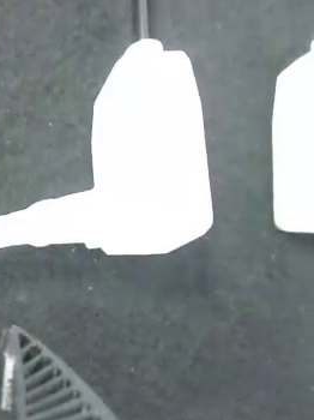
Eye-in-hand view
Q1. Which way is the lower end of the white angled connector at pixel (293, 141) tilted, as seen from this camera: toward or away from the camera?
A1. toward the camera

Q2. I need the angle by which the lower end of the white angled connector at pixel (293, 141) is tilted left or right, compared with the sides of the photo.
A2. left by 2°

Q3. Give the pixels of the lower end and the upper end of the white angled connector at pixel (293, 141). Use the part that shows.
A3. (290, 232) and (295, 46)

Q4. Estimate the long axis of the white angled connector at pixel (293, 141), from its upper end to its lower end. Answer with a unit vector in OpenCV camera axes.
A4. x=-0.03, y=0.98, z=-0.21

